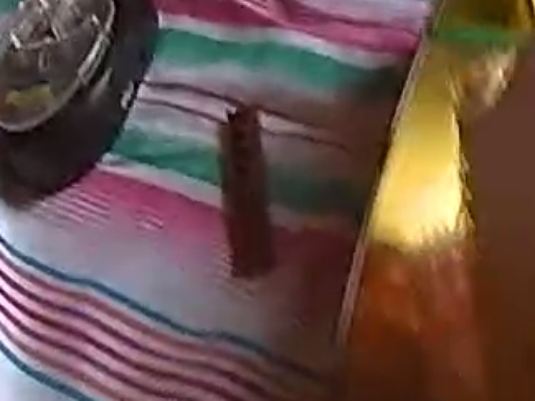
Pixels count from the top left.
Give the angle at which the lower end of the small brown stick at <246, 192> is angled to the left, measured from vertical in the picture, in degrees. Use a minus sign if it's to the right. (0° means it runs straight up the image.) -4
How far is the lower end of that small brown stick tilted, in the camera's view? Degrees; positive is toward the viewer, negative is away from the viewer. 45
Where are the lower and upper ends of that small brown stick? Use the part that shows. <254, 279> and <241, 104>
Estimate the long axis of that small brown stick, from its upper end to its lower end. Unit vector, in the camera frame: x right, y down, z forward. (0.07, 0.71, -0.70)
